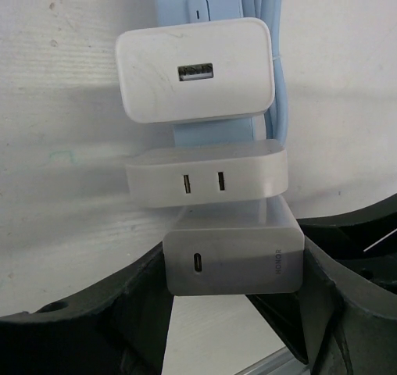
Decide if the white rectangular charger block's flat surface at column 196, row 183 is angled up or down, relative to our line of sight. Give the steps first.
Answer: Normal (right, down, forward): x=-0.12, y=0.21, z=-0.97
Result: Down.
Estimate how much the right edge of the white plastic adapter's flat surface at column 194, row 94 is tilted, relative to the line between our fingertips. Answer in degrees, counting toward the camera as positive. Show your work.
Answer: Normal (right, down, forward): x=-0.09, y=0.17, z=-0.98
Line between the fingertips: x=0.99, y=0.00, z=-0.17
Result: -4
